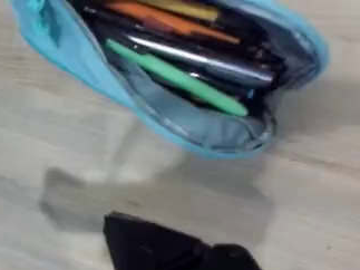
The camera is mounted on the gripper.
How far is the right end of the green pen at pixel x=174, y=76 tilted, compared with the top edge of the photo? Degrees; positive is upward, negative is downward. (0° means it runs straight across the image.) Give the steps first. Ends: right x=247, y=114; left x=106, y=40
Result: -28
